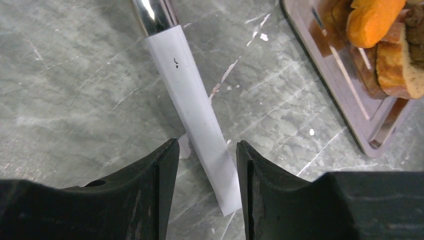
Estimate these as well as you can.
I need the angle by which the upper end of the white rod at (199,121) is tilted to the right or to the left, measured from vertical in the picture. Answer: To the left by 22 degrees.
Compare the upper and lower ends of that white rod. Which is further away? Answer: The lower end.
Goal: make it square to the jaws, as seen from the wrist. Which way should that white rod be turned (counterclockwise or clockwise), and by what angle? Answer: Turn it clockwise by 21 degrees.
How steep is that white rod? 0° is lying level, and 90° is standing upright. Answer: 9 degrees.
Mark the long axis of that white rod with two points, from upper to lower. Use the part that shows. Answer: (162,30) and (236,210)
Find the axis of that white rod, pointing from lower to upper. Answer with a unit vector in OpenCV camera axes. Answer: [-0.33, -0.86, -0.39]
